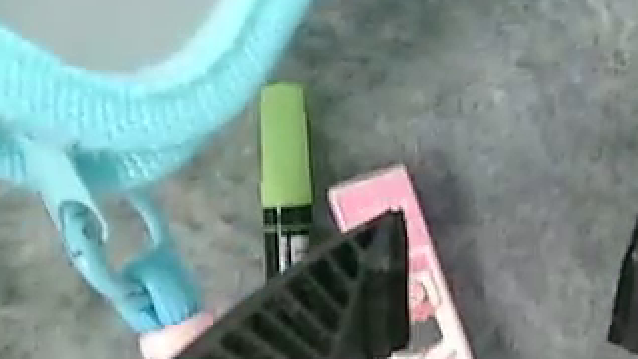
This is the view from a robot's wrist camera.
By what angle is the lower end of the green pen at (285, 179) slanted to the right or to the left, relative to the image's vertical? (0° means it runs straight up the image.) 2° right
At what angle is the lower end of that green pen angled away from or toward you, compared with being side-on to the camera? 8° toward
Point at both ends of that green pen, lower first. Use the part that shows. (289, 276) and (281, 82)
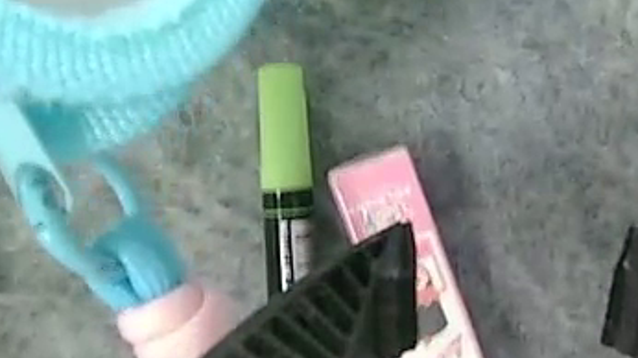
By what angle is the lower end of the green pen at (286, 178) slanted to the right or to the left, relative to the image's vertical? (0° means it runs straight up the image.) 2° right
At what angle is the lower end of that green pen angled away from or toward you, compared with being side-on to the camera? 2° toward
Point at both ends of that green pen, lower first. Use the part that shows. (290, 294) and (282, 63)
